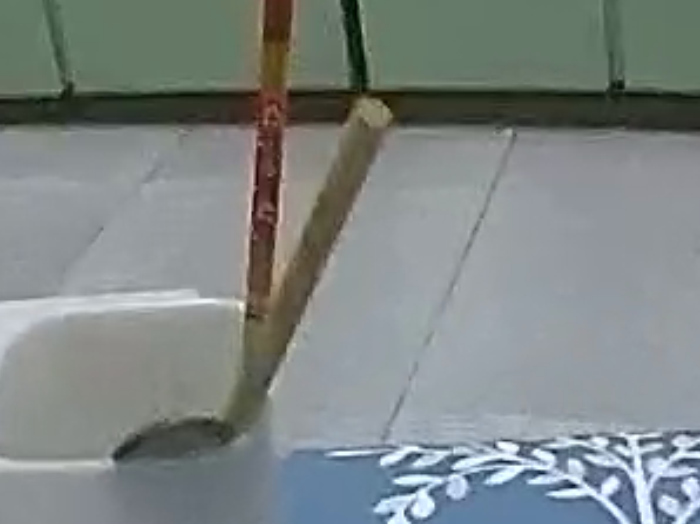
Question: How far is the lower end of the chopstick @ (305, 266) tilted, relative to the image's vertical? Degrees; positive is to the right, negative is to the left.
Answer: -24

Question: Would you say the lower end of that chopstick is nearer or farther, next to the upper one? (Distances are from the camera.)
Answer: Farther.

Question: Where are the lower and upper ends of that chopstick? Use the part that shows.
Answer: (229, 431) and (379, 101)

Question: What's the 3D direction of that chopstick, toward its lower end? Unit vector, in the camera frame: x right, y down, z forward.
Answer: x=-0.34, y=0.70, z=0.62

